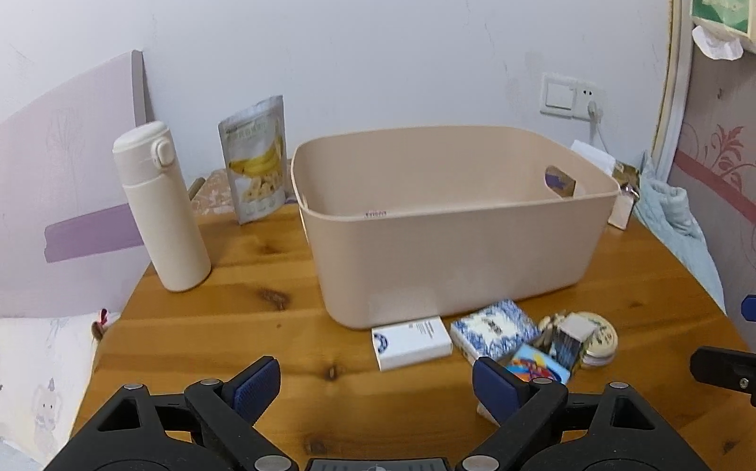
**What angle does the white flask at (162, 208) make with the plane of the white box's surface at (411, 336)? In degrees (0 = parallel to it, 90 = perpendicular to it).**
87 degrees

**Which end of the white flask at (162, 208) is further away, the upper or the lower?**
lower

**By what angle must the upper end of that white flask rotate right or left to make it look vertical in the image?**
turn it right by 19 degrees

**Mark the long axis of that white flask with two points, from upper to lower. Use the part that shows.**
(138, 126) and (193, 288)

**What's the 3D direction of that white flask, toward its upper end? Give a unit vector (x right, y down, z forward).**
[0.01, -0.82, -0.57]

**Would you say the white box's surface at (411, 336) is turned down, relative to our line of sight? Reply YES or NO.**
NO

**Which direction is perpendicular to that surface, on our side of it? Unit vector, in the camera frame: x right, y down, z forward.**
[-0.05, -0.82, -0.57]

